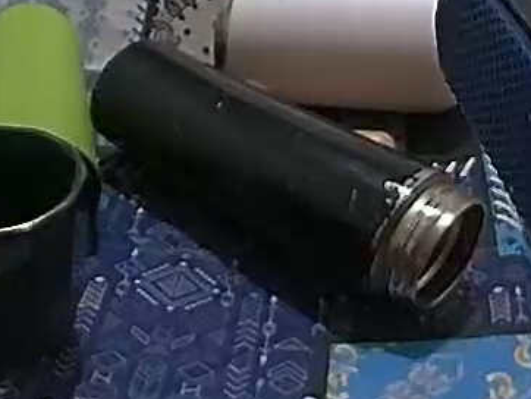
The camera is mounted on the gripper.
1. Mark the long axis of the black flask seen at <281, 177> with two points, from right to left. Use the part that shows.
<464, 273> and <102, 70>
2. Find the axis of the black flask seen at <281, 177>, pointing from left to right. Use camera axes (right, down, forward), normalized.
(0.72, 0.46, -0.51)
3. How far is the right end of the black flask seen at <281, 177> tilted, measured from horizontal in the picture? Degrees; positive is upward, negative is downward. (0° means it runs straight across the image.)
-29
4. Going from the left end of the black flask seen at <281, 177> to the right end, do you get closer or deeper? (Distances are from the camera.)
Closer
